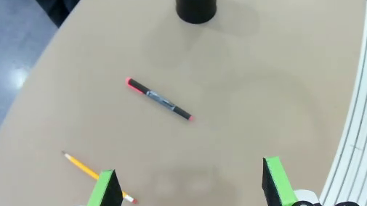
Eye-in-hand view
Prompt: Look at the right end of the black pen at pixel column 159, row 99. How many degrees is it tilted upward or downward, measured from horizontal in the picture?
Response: 31 degrees downward

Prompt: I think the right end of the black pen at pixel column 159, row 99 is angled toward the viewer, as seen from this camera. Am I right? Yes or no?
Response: yes

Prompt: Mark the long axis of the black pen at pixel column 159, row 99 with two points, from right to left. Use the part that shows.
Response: column 193, row 119 and column 126, row 79

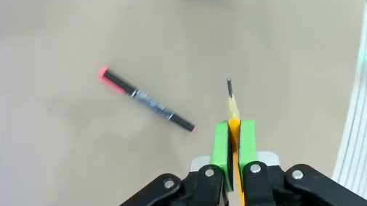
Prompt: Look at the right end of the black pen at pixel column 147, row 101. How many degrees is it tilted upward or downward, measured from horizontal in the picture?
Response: 32 degrees downward

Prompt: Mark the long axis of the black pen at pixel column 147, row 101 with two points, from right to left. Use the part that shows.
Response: column 195, row 130 and column 99, row 70

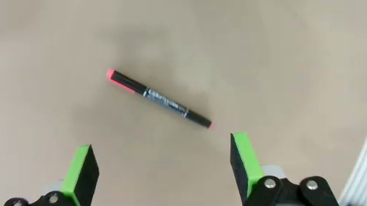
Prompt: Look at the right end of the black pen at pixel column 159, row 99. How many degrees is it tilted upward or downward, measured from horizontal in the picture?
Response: 27 degrees downward

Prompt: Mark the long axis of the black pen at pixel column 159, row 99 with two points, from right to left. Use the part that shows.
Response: column 212, row 125 and column 107, row 72

